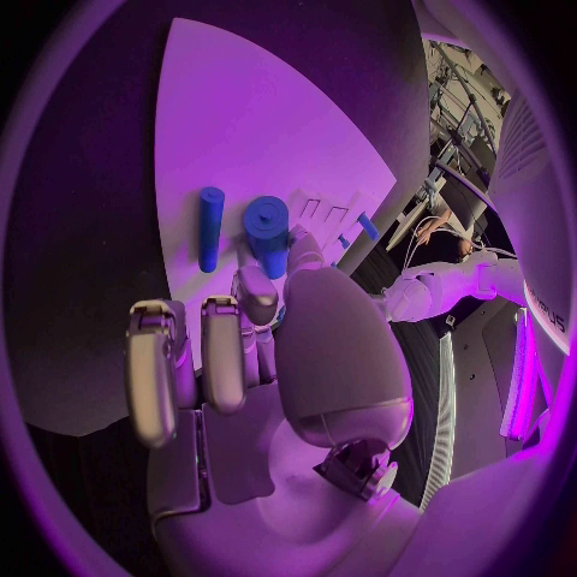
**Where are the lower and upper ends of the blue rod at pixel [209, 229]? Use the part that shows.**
[208, 272] and [213, 187]

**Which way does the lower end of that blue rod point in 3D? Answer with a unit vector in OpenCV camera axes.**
[-0.38, 0.58, 0.72]

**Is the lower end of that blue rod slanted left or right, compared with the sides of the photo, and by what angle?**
3 degrees left.

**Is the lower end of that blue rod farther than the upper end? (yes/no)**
Yes.

